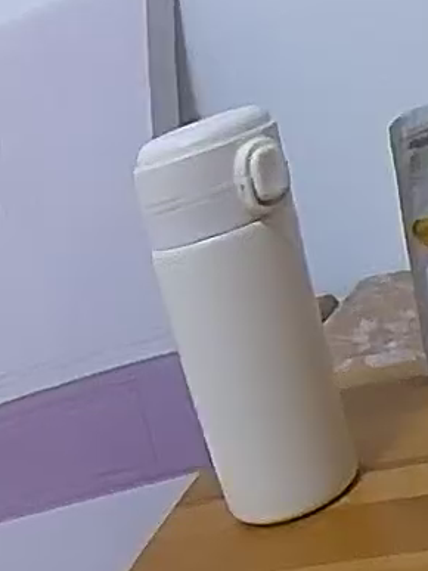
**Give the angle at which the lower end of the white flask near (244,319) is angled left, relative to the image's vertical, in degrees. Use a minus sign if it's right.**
-13

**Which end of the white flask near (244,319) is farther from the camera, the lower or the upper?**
lower

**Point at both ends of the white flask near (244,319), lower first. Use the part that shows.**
(297,520) and (204,117)

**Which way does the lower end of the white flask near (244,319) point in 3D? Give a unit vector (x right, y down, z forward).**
x=0.27, y=0.93, z=0.26

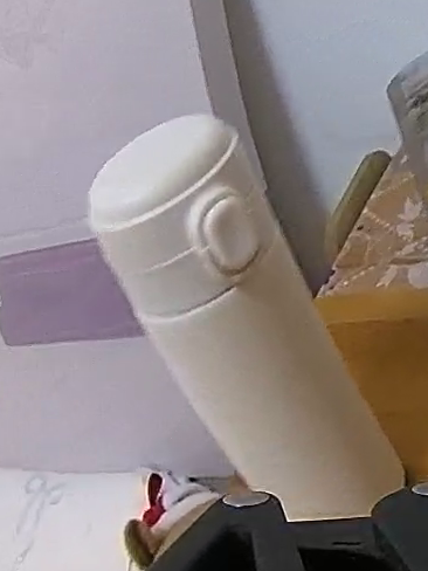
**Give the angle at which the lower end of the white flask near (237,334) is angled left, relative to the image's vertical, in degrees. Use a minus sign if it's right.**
-28

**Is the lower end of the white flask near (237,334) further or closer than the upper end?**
further

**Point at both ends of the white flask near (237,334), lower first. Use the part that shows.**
(352,523) and (144,133)

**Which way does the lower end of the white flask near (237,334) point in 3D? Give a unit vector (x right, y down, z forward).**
x=0.42, y=0.77, z=0.48

